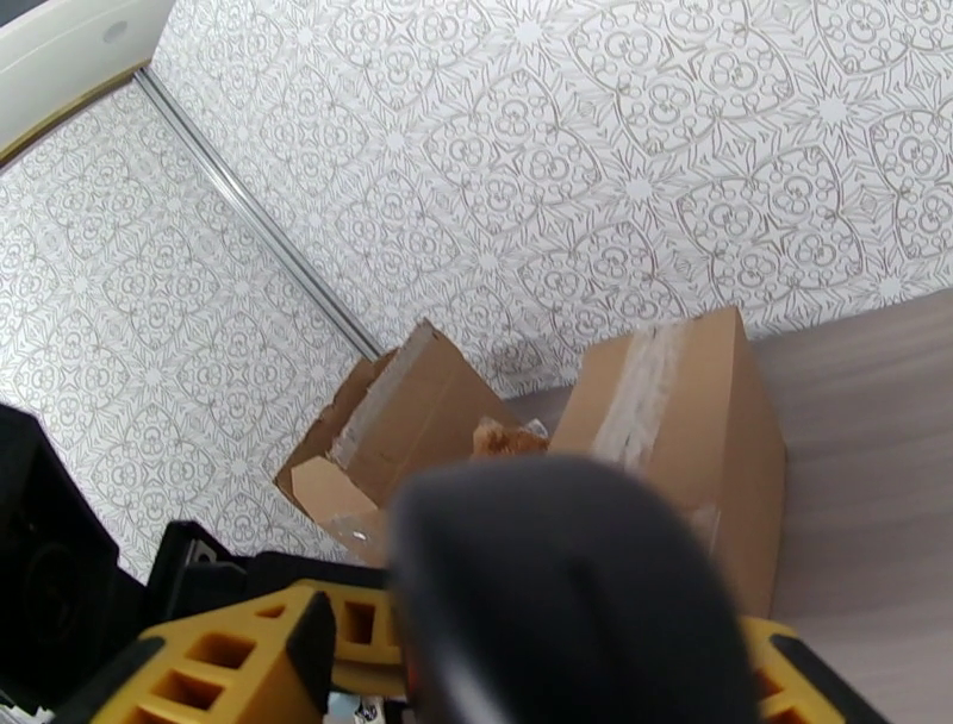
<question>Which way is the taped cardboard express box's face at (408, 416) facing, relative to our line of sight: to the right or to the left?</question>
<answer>Right.</answer>
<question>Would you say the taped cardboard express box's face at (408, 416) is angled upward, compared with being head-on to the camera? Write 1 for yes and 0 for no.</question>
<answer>1</answer>
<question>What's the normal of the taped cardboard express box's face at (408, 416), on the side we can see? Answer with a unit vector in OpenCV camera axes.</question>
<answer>[0.68, -0.39, -0.62]</answer>
